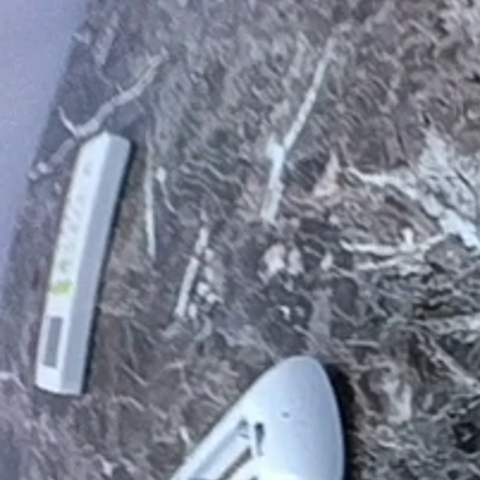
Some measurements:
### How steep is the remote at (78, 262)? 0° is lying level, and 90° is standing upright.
1°.

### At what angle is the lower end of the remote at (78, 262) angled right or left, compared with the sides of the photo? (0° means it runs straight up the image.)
Left by 11°.

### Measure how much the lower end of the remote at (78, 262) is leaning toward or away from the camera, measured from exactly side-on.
Toward by 6°.

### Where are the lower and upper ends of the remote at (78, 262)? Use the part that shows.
(59, 393) and (107, 133)

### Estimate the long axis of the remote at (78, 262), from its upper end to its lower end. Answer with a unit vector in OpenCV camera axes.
(-0.18, 0.97, -0.16)

